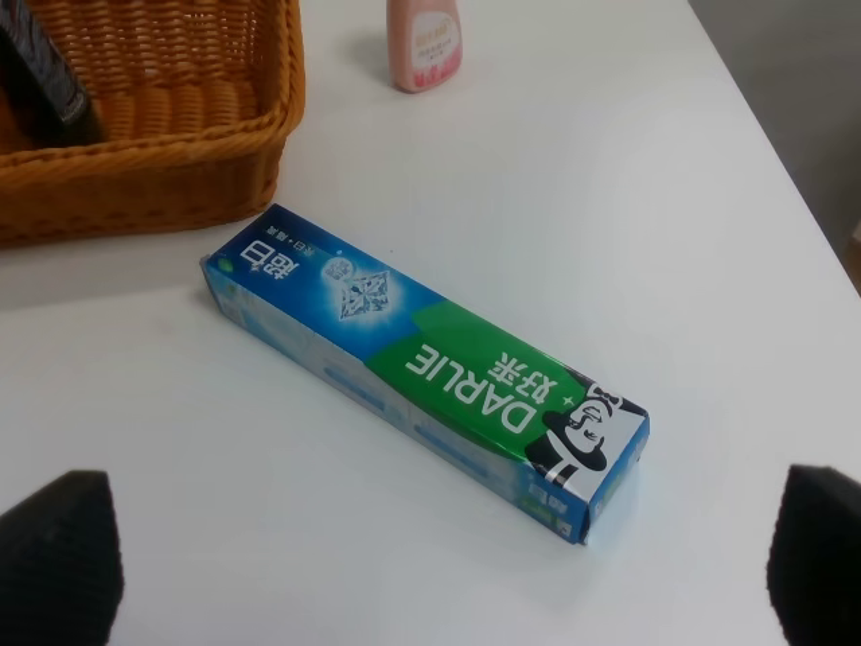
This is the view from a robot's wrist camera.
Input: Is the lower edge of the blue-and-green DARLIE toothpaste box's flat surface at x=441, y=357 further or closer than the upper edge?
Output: closer
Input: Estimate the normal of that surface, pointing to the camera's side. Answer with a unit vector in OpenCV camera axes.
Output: [-0.05, -0.59, -0.81]
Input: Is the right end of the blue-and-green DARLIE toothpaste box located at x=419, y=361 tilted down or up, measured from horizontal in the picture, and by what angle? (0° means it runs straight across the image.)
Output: down by 33°
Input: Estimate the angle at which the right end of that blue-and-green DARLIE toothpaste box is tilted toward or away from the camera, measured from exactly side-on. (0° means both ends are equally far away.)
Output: toward the camera by 24°
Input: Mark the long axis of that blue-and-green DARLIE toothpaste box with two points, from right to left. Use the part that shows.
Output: x=617, y=492 and x=222, y=232
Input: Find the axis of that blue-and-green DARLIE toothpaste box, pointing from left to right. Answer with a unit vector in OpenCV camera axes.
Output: [0.78, 0.49, -0.40]
